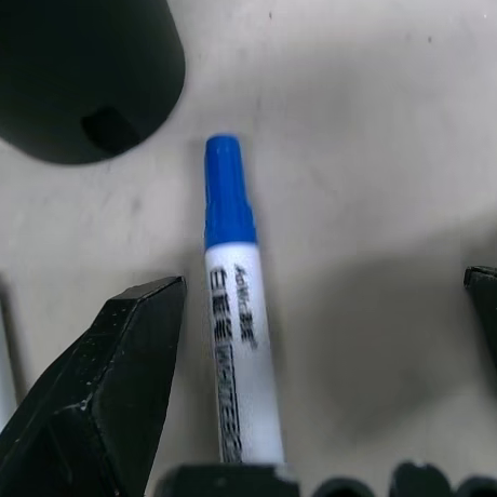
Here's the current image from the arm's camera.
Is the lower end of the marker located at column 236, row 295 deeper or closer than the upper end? Closer
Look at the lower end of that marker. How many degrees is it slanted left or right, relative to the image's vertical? Right by 6°
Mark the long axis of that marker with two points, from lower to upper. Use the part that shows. column 253, row 467 and column 221, row 135
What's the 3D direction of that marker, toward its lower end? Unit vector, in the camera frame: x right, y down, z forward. (0.10, 0.95, -0.30)
